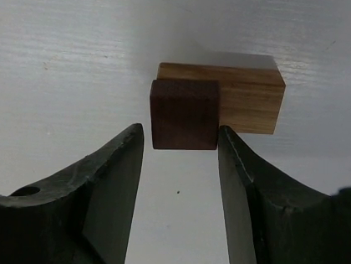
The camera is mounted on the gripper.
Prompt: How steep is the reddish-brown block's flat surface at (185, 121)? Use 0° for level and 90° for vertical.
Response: 3°.

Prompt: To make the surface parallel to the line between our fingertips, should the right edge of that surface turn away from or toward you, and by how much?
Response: Turn it 2° toward me.

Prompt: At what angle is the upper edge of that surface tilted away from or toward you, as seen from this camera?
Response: 36° toward me.

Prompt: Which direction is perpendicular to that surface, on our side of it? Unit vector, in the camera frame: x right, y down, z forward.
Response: x=-0.01, y=0.61, z=-0.79

